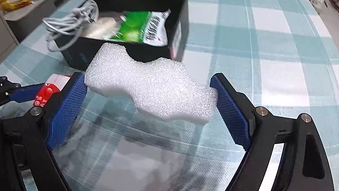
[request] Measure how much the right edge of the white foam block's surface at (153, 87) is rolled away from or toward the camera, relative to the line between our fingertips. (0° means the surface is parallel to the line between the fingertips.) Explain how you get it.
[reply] Normal (right, down, forward): [0.04, -0.25, -0.97]
Line between the fingertips: [0.99, -0.02, 0.12]
Result: Toward the camera by 4 degrees
